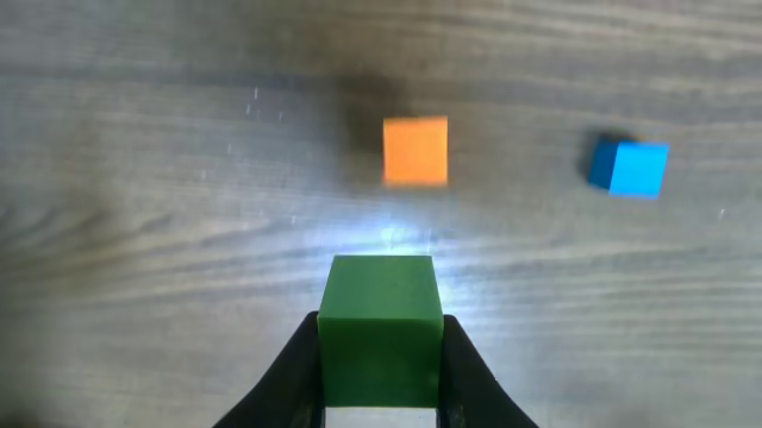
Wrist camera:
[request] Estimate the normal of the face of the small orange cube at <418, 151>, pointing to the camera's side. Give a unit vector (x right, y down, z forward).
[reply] (-0.13, 0.23, -0.96)
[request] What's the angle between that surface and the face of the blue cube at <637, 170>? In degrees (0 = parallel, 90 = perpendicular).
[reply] 3°
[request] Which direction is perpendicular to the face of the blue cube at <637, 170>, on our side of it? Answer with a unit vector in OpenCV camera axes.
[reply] (-0.10, 0.19, -0.98)
